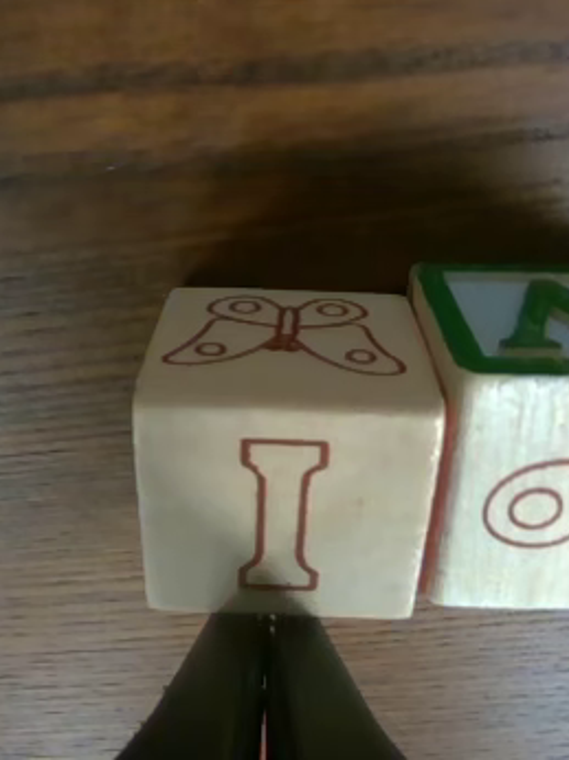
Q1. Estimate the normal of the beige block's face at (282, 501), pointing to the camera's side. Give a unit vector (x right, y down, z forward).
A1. (-0.01, 0.48, -0.87)

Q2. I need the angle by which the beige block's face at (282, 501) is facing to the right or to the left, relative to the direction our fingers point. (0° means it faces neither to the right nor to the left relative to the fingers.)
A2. 2 degrees left.

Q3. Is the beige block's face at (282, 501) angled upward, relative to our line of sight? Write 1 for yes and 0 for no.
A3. 0

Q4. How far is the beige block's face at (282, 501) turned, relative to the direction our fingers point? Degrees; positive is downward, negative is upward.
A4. 3

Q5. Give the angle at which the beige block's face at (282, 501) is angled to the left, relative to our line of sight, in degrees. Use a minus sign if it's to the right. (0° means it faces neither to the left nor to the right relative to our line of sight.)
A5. 1

